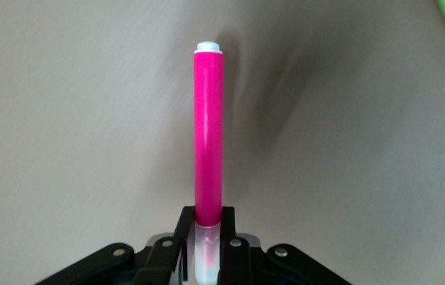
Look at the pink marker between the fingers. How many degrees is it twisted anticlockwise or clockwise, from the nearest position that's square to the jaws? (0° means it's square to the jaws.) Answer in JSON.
{"direction": "clockwise", "degrees": 2}
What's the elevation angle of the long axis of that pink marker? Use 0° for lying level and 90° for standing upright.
3°.
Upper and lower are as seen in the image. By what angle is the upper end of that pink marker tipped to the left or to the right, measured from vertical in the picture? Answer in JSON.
{"direction": "none", "degrees": 0}
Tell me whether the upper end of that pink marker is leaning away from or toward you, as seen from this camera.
Toward.
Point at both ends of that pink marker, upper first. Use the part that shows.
x=209, y=41 and x=208, y=226
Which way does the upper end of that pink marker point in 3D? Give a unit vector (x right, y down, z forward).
[0.02, -0.96, -0.29]
